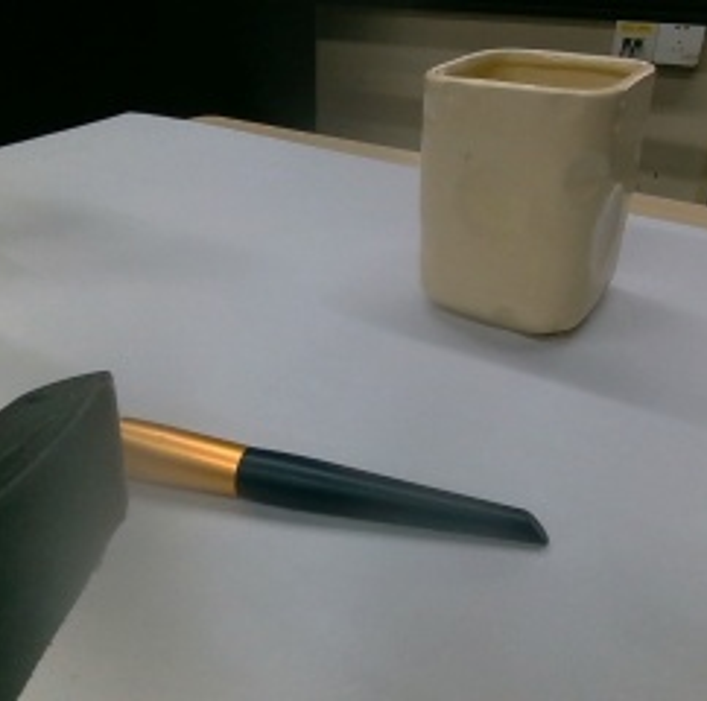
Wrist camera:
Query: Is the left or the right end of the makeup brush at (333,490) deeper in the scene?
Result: left
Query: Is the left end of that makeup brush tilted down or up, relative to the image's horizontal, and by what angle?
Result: up by 11°
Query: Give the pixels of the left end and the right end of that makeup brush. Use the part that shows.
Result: (115,446) and (548,533)
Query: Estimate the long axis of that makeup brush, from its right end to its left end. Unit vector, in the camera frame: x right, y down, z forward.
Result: (-0.97, -0.16, 0.18)
